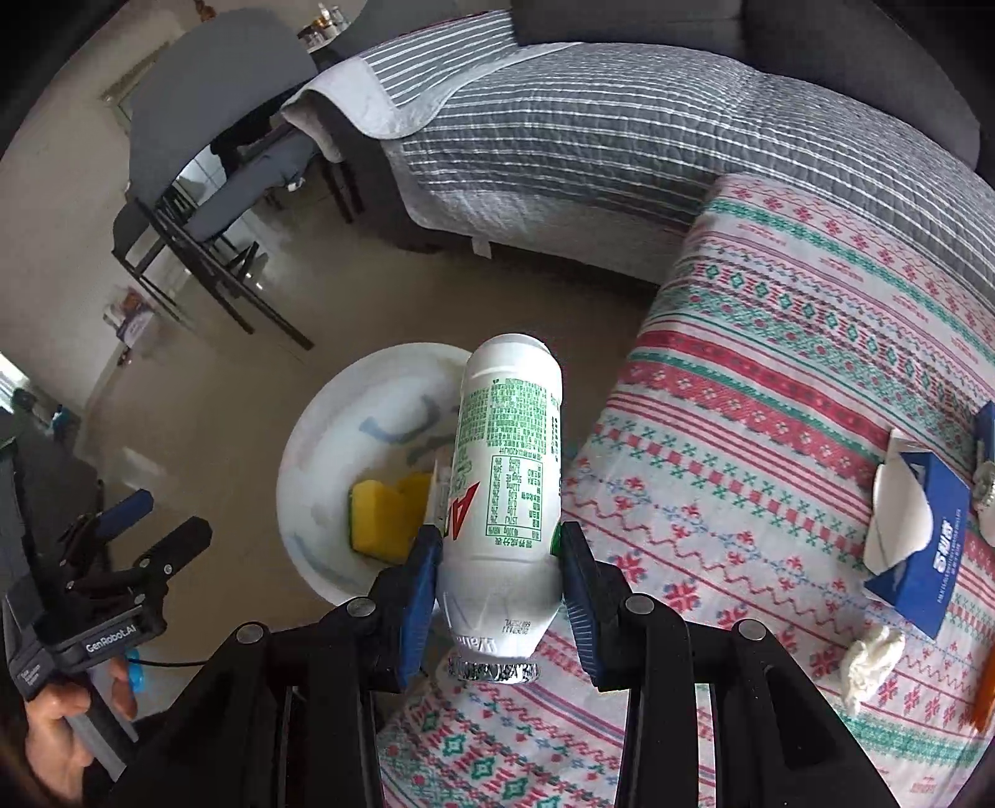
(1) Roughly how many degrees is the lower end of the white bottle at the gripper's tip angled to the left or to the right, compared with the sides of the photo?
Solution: 2° left.
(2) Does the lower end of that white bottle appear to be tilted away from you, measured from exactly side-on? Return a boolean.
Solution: False
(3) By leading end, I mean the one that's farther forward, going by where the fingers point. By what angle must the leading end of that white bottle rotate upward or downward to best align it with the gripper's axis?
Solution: Turn it 54° down.
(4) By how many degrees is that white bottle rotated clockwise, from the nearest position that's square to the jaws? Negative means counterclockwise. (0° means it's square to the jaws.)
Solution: 3
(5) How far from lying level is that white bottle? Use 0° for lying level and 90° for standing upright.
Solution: 4°.
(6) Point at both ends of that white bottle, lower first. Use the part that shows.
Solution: (x=497, y=682) and (x=512, y=334)
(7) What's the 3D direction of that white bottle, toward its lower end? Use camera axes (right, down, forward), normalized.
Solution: x=-0.05, y=0.90, z=-0.44
